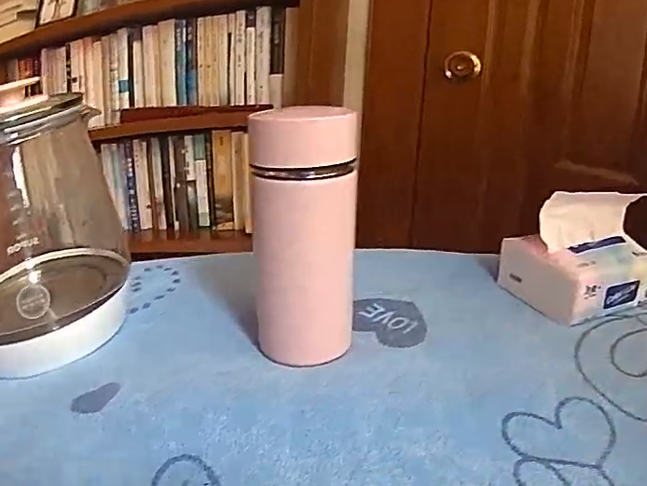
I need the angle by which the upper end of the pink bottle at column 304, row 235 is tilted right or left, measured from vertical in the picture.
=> right by 2 degrees
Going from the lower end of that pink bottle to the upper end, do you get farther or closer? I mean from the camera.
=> closer
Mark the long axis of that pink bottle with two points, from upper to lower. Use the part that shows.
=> column 310, row 106 and column 302, row 365
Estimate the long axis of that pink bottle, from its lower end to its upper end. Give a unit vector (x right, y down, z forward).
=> (0.03, -0.94, -0.33)
